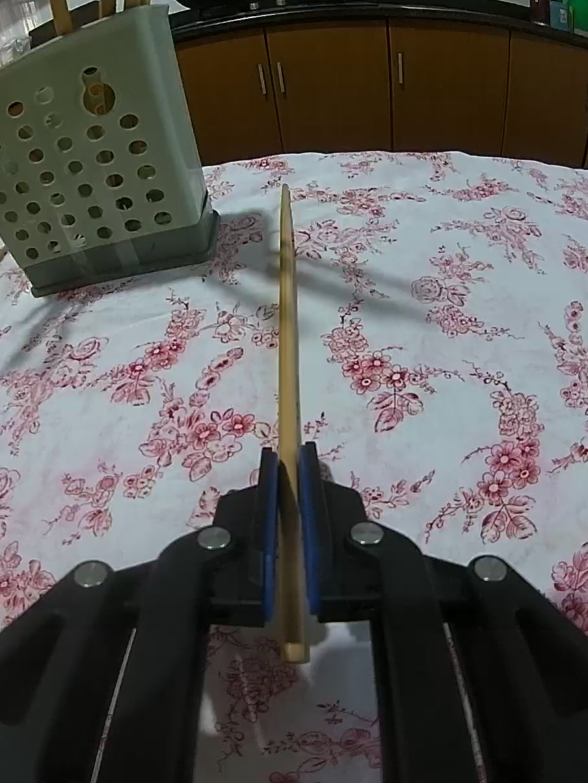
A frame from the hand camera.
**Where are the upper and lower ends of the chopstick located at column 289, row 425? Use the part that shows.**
column 286, row 185 and column 292, row 662

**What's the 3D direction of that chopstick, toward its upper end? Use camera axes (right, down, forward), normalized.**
[-0.02, -0.79, 0.61]

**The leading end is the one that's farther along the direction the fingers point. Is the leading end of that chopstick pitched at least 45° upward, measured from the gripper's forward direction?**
No

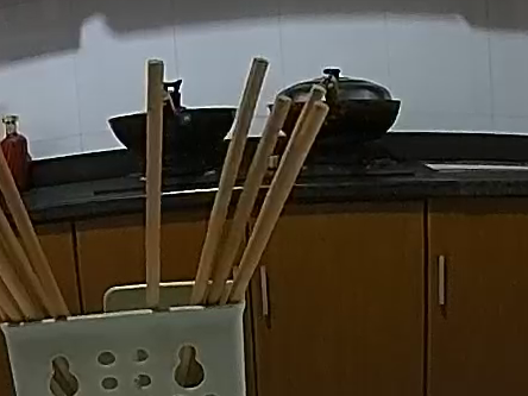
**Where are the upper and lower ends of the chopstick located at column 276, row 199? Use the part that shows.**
column 321, row 96 and column 232, row 303

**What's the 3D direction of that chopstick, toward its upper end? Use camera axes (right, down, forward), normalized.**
[0.35, -0.85, -0.40]

